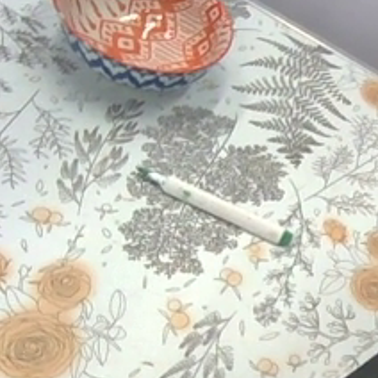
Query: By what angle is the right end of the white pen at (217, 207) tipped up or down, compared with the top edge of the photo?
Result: down by 25 deg
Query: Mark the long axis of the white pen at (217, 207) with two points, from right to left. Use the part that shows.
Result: (292, 242) and (137, 170)
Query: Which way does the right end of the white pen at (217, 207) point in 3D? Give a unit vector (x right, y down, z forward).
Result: x=0.89, y=0.45, z=-0.03
